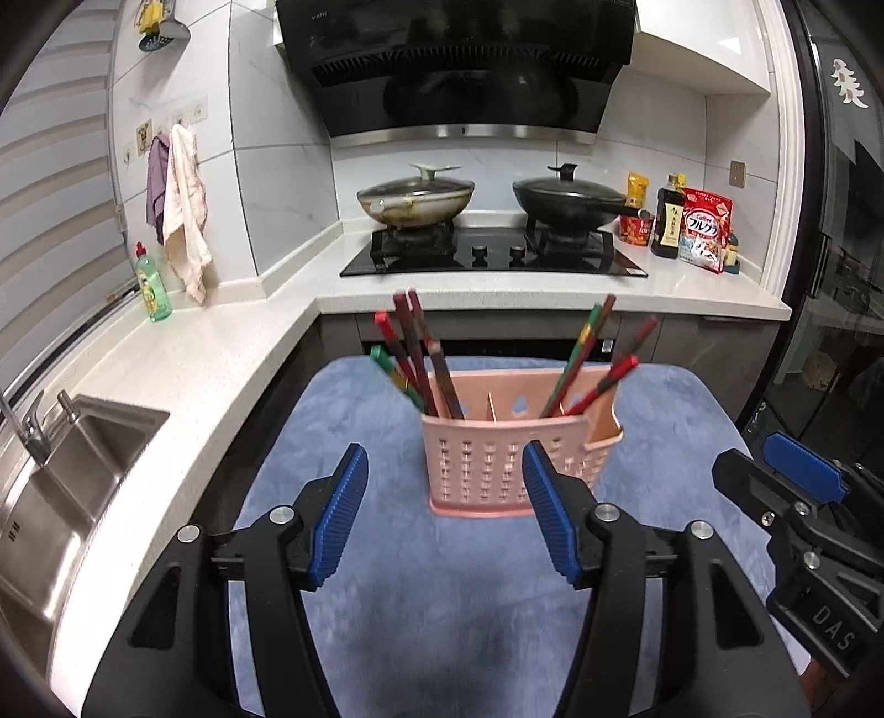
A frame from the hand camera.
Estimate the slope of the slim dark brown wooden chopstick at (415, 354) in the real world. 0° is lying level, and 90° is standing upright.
82°
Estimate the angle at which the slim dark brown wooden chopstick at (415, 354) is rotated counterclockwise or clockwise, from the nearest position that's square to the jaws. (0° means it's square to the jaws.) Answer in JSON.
{"direction": "CCW", "degrees": 12}
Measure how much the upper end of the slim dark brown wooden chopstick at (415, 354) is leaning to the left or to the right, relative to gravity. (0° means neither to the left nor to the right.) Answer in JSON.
{"direction": "left", "degrees": 8}
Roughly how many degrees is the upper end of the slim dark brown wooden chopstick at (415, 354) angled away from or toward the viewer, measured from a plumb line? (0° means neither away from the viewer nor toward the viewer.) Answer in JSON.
{"direction": "toward", "degrees": 1}
